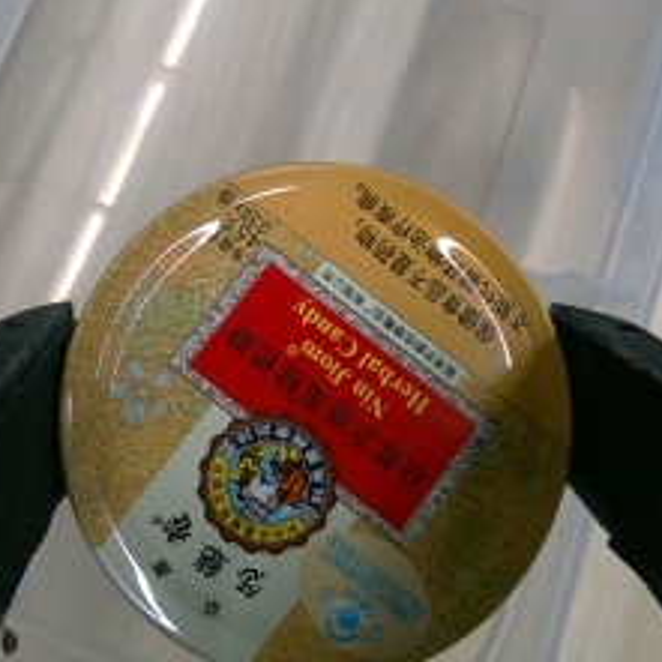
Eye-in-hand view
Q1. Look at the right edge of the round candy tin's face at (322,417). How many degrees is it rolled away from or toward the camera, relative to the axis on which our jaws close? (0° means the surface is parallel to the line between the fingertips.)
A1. Away by 2°

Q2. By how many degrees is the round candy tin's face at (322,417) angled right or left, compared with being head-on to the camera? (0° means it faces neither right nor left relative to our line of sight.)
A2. Right by 8°

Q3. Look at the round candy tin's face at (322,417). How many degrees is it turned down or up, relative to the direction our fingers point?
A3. Up by 21°

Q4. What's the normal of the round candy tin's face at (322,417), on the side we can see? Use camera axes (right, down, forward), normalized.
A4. [0.16, -0.02, -0.99]

